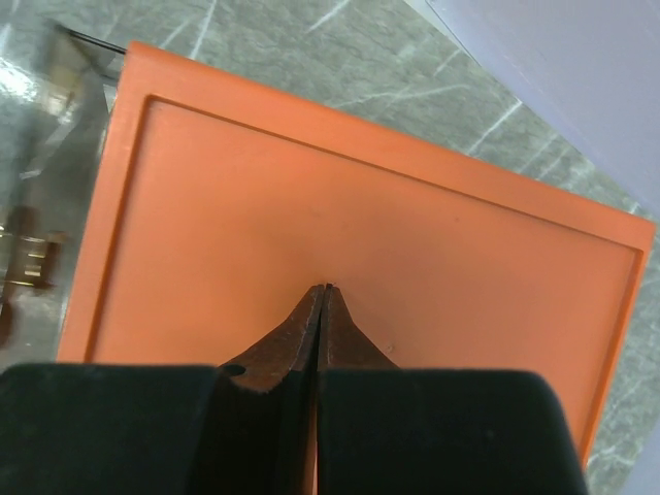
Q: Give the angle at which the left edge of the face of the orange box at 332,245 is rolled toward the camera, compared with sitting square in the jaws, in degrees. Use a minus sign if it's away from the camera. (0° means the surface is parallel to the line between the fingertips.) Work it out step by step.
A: Normal (right, down, forward): [0.23, 0.17, -0.96]
Line between the fingertips: [1.00, 0.00, -0.03]
Result: 15
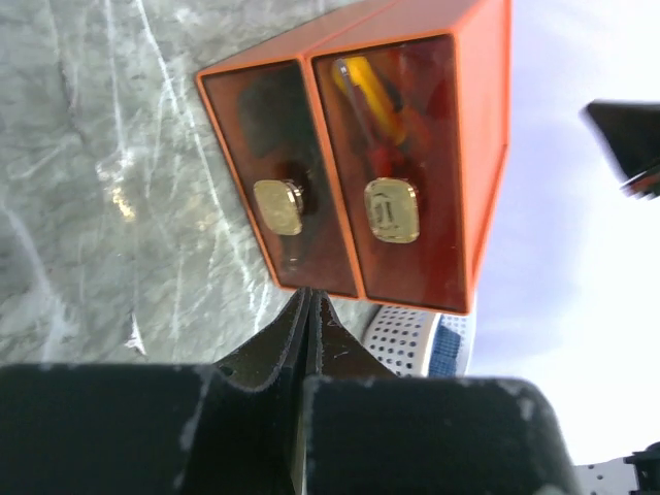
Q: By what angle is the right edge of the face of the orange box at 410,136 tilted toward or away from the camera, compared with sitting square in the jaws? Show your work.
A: Normal (right, down, forward): [-0.42, 0.59, -0.69]
Line between the fingertips: [1.00, 0.01, 0.00]
Result: Toward by 24°.
